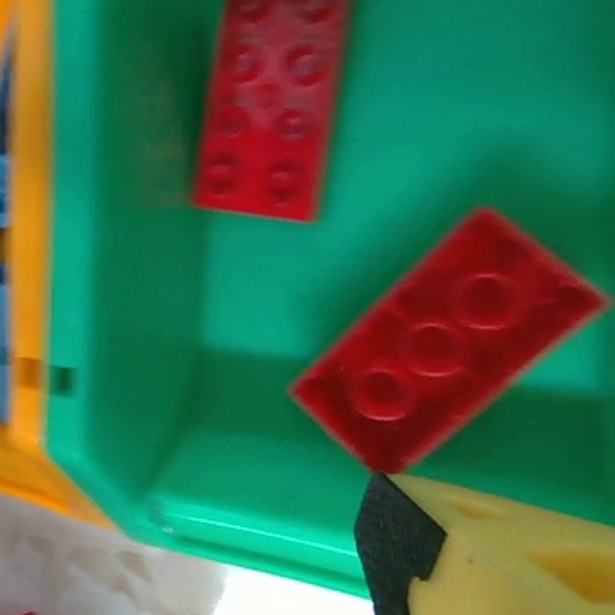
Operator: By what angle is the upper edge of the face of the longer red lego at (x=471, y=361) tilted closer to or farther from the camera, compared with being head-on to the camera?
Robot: Closer to the camera by 9 degrees
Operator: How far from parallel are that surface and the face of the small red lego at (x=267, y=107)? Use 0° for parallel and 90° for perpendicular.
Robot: 2 degrees
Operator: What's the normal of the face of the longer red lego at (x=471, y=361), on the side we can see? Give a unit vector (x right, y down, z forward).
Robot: [-0.16, 0.10, -0.98]
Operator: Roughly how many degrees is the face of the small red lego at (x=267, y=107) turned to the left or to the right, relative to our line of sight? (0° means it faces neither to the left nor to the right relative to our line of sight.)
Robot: To the left by 11 degrees
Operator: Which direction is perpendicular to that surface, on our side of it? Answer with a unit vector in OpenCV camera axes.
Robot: [-0.13, 0.10, -0.99]
